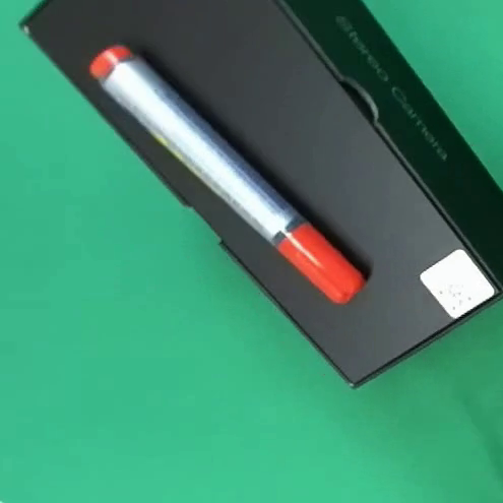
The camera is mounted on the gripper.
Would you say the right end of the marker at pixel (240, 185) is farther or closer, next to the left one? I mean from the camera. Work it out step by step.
Ends: right (354, 295); left (101, 52)
Axis, left to right (right, down, forward): [0.68, 0.71, -0.15]
Result: Closer
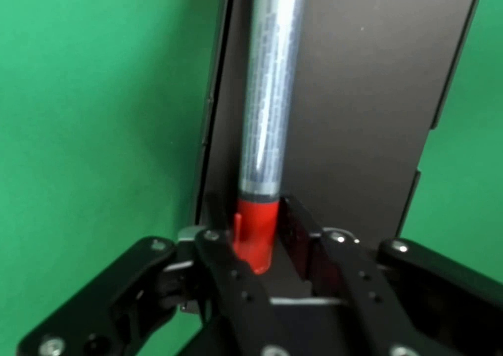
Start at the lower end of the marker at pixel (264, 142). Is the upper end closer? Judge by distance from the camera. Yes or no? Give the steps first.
Ends: upper (278, 0); lower (250, 273)
Axis, lower to upper (right, down, forward): [0.09, -0.96, -0.28]
Result: Yes
